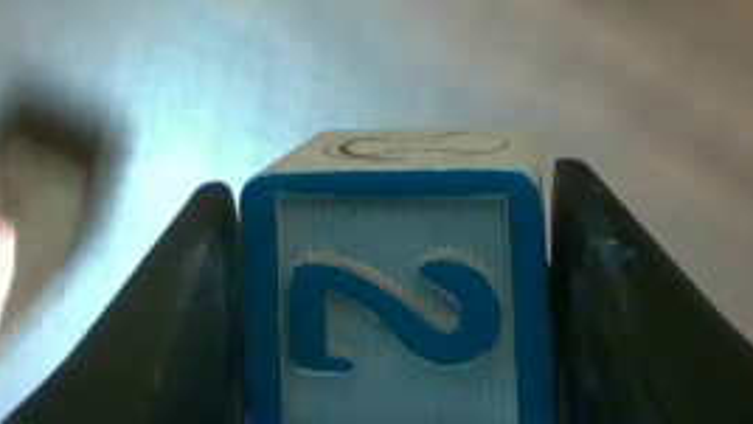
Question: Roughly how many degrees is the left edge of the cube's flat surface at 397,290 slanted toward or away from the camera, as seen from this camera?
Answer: 6 deg away

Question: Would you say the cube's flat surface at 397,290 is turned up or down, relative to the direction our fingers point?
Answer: Up

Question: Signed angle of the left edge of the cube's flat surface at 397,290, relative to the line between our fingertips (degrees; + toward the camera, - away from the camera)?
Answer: -7

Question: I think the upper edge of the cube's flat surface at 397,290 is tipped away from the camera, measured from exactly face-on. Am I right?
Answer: No

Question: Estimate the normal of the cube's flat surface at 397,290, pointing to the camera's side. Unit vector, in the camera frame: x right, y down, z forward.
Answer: (-0.12, 0.22, -0.97)

